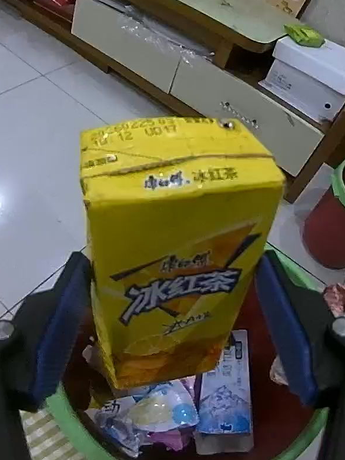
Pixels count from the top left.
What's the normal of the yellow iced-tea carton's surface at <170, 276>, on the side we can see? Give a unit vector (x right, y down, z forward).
(0.22, 0.72, -0.66)
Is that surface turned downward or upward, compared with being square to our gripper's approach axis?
downward
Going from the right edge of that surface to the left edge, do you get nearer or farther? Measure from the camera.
nearer
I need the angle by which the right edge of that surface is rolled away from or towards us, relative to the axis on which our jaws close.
13 degrees away from us
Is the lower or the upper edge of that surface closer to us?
the upper edge
